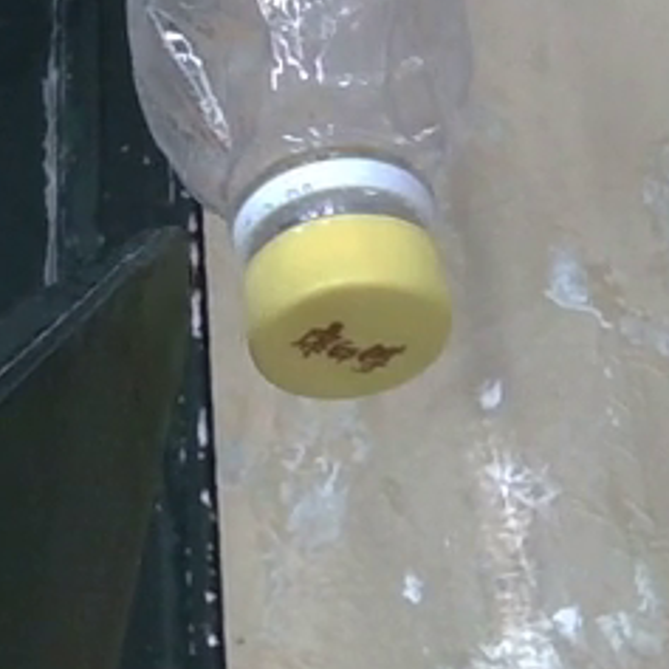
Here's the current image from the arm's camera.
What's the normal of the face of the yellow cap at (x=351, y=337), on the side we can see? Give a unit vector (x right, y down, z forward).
[0.13, 0.78, -0.61]
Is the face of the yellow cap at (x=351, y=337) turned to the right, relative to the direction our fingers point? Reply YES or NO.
YES
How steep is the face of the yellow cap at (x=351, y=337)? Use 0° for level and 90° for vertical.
65°.
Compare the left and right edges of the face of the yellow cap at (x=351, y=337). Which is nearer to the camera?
Left.
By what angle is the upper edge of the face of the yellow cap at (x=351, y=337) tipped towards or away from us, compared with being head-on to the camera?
Towards by 52°.
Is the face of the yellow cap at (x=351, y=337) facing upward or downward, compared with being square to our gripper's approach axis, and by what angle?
Up by 9°.
